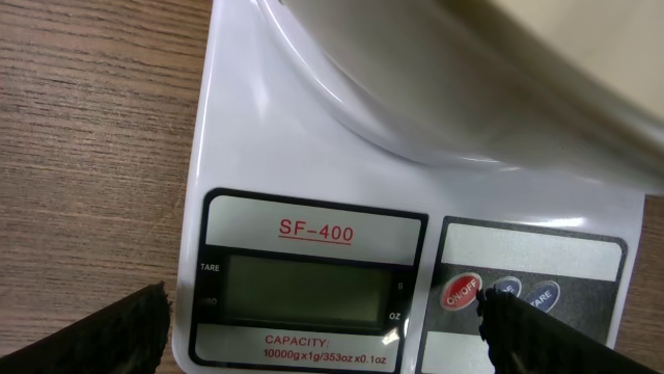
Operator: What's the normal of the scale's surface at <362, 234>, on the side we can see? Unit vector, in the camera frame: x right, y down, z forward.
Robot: [0.11, 0.08, -0.99]
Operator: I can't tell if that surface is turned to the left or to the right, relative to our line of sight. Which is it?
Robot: right
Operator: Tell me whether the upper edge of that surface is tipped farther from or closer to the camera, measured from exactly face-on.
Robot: closer
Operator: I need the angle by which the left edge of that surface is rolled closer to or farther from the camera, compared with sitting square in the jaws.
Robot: 6 degrees closer
